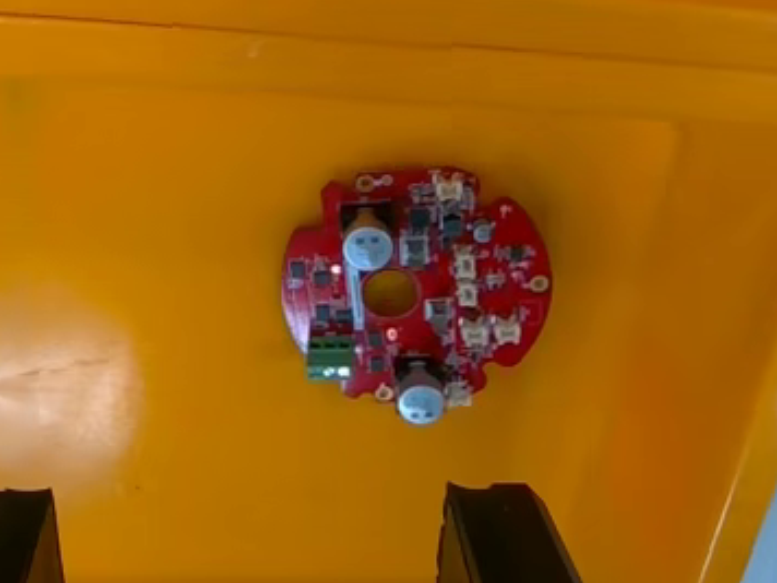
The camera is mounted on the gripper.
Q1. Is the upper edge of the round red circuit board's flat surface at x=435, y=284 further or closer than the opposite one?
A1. closer

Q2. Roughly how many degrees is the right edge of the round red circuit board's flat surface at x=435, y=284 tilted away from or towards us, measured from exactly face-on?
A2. 6° away

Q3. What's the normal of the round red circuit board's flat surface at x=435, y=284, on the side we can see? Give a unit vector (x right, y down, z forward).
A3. x=0.04, y=0.53, z=-0.85

